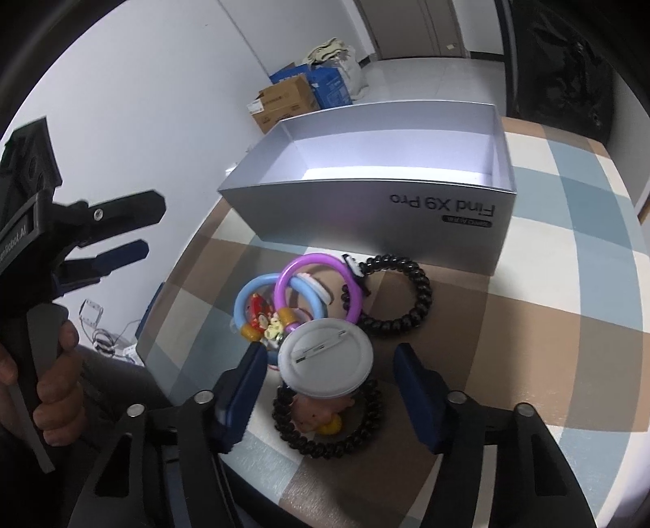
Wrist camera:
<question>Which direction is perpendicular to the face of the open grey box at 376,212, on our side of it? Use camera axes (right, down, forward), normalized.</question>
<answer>(-0.39, 0.83, -0.40)</answer>
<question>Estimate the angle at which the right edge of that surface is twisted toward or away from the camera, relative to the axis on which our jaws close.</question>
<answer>22° toward the camera</answer>
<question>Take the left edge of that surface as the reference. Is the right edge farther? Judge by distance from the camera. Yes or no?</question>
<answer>no</answer>
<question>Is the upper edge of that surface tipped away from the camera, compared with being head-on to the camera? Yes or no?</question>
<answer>no</answer>
